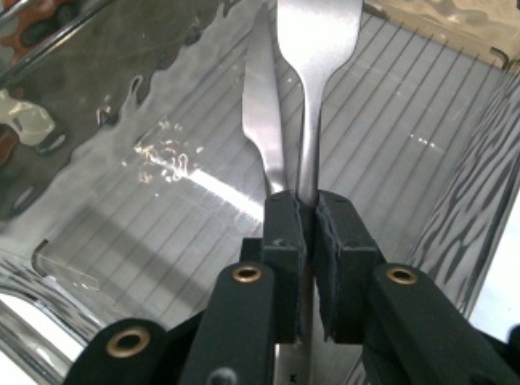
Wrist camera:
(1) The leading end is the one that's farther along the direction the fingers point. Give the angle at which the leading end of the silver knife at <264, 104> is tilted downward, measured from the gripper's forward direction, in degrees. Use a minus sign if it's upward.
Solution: -47
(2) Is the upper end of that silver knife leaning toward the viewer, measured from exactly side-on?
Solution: No
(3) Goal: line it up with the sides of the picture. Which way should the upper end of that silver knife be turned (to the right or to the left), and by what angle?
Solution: Turn it right by 5°
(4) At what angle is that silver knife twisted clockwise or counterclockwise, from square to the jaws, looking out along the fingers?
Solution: CCW by 6°
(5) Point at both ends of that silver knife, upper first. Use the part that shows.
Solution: <255, 4> and <271, 193>
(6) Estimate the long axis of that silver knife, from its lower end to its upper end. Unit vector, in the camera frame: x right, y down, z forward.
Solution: [-0.06, -0.90, 0.43]
